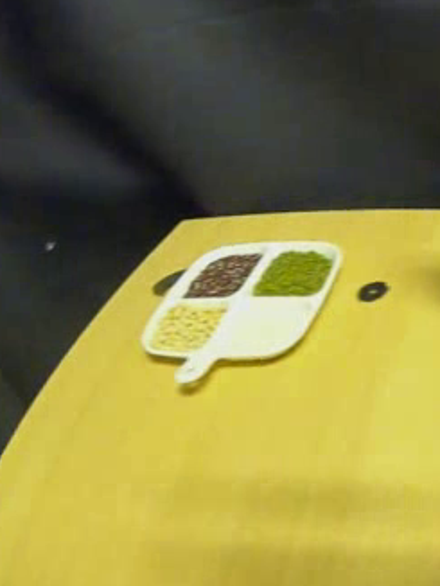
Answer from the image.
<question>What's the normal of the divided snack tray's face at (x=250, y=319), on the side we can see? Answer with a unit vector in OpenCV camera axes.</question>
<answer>x=-0.31, y=-0.78, z=-0.54</answer>
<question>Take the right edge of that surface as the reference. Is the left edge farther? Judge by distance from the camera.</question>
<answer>Yes</answer>
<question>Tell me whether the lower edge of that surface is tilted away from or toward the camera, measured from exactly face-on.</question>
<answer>Toward the camera</answer>
